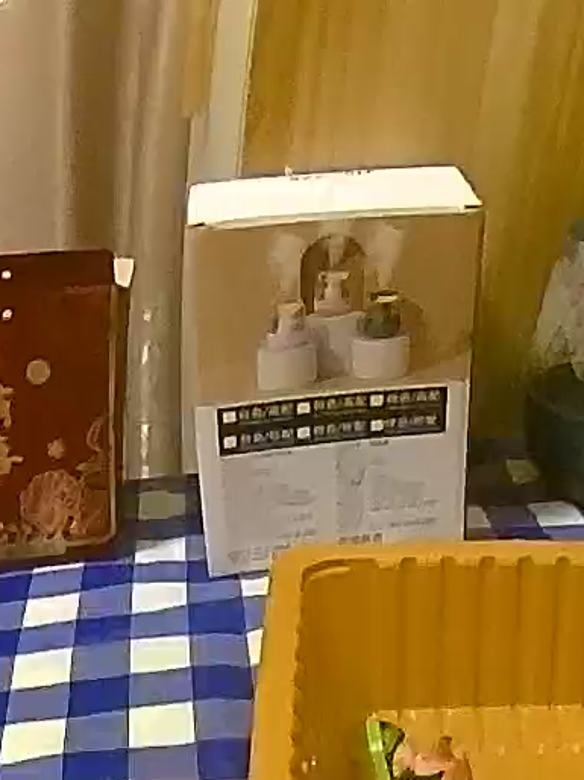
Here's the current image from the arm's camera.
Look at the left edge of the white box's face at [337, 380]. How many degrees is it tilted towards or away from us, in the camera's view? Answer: 6° towards
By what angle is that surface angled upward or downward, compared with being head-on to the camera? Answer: 18° down
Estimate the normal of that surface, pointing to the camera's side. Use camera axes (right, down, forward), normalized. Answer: (0.07, 0.32, -0.95)
